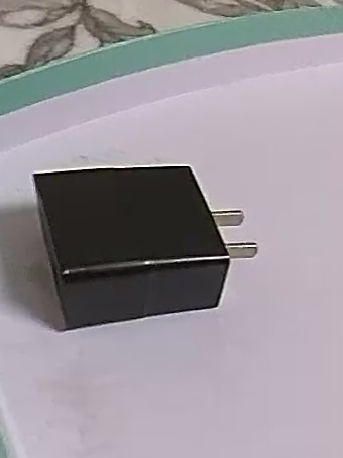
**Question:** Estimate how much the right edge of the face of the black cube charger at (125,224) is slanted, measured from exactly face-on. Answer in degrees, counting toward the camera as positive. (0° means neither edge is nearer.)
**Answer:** -7

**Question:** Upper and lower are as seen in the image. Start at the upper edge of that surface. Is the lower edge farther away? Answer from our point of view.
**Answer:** no

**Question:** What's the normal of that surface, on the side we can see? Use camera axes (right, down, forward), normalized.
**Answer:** (0.16, -0.64, -0.75)

